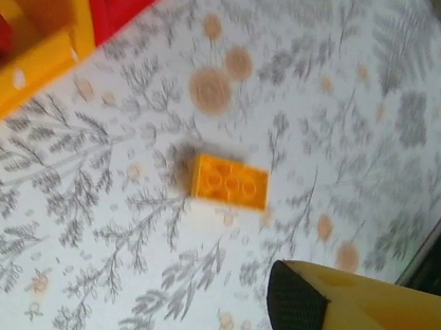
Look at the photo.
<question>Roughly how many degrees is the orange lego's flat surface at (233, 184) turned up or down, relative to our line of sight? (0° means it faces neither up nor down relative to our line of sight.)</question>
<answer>1 degree up</answer>
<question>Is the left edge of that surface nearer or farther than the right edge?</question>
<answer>nearer</answer>
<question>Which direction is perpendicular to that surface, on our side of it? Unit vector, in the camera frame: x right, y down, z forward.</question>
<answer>(0.57, -0.06, -0.82)</answer>
